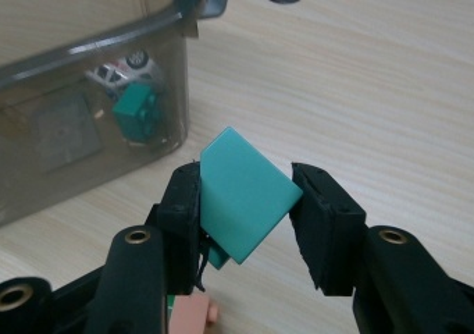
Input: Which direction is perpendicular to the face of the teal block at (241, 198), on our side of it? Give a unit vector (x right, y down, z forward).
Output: x=-0.04, y=-0.30, z=-0.95
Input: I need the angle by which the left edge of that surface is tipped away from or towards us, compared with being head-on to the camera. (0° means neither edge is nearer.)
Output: 1° away.
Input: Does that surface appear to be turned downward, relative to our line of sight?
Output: No.
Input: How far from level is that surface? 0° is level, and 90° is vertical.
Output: 11°.
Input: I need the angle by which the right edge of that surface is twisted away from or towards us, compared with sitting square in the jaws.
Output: 5° towards.
